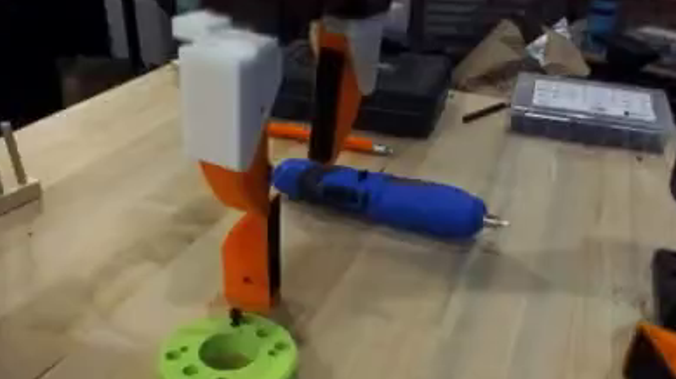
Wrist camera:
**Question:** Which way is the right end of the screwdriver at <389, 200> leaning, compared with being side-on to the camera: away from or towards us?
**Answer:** Towards us.

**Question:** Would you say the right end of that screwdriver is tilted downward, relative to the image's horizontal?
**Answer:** Yes.

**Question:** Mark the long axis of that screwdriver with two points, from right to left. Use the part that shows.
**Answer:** <507, 227> and <273, 173>

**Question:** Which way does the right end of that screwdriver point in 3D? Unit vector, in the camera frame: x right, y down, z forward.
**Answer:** [0.90, 0.20, -0.38]

